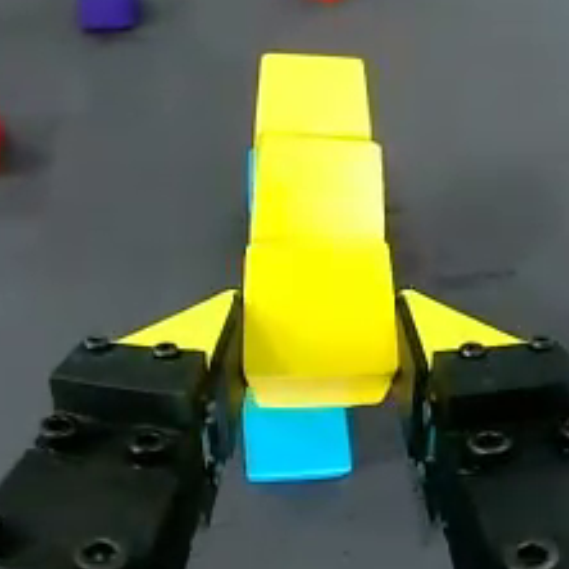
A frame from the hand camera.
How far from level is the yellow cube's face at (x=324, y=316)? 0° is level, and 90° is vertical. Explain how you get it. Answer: Normal (right, down, forward): [-0.02, -0.46, -0.89]
Up: [0.02, -0.42, -0.91]
Result: 4 degrees
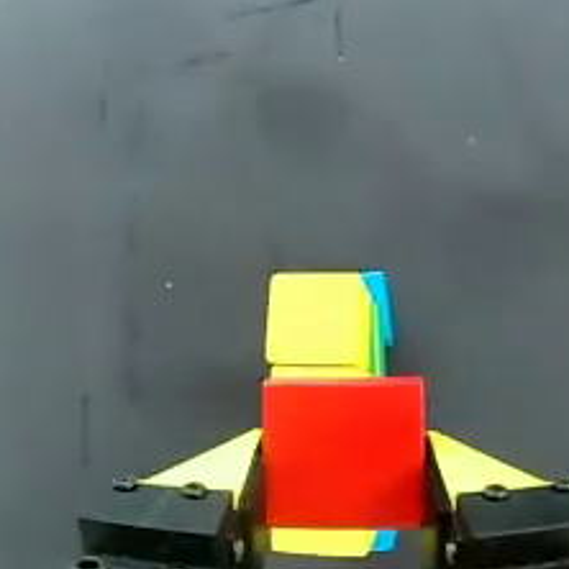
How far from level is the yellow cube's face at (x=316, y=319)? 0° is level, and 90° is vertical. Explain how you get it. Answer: Normal (right, down, forward): [-0.24, -0.24, -0.94]
Up: [-0.24, -0.24, -0.94]
Result: 0 degrees
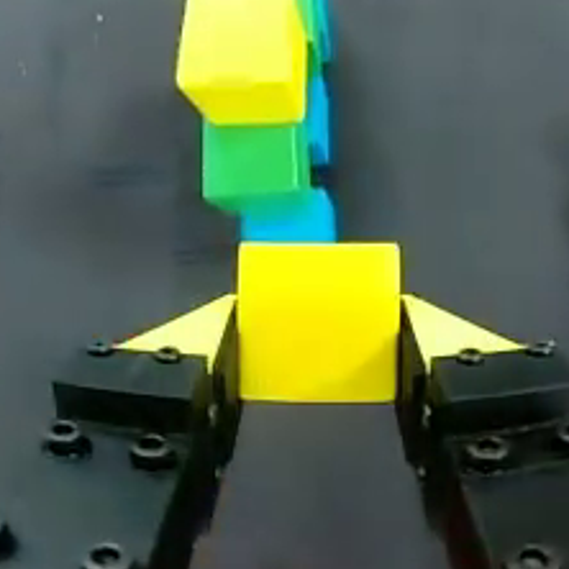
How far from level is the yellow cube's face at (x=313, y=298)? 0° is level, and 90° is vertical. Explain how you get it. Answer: Normal (right, down, forward): [-0.08, -0.37, -0.93]
Up: [-0.17, -0.05, -0.99]
Result: 20 degrees
